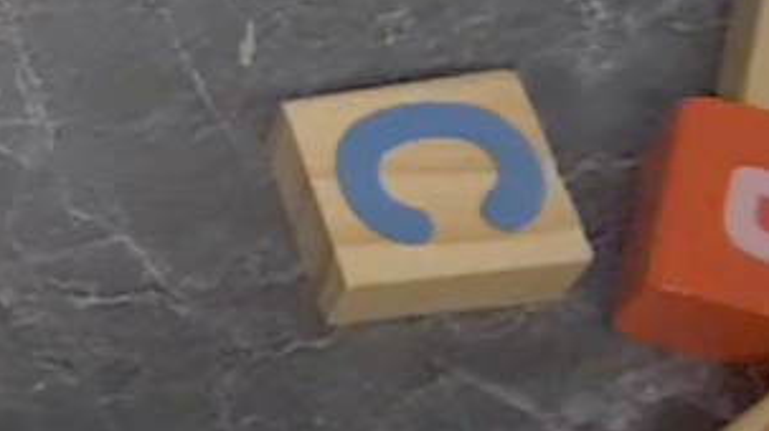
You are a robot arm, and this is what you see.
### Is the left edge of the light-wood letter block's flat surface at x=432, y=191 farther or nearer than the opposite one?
nearer

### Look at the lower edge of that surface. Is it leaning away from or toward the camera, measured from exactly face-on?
toward

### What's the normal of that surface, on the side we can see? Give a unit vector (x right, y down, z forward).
x=0.22, y=-0.45, z=-0.87

